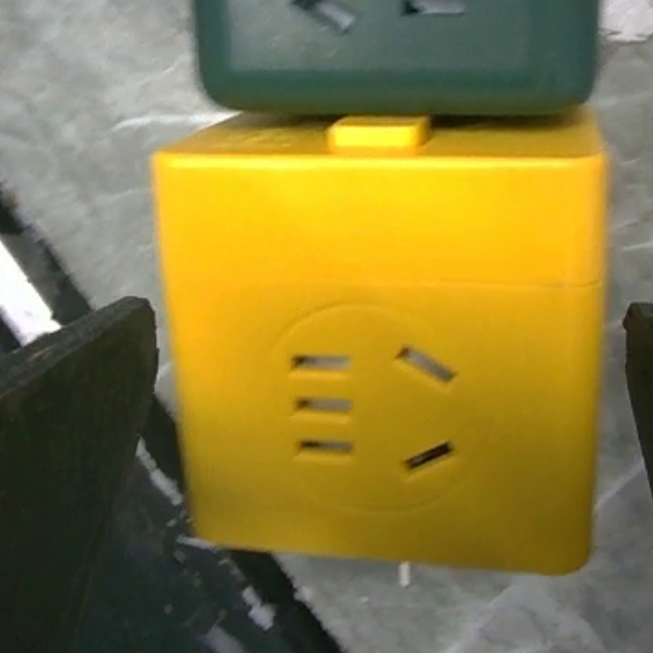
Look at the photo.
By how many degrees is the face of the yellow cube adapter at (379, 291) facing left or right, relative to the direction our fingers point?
Left by 12°.
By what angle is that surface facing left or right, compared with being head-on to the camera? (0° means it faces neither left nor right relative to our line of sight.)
Left by 13°.
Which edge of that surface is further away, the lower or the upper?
The lower edge.
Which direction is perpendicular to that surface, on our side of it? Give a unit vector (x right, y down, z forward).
x=-0.28, y=0.36, z=-0.89
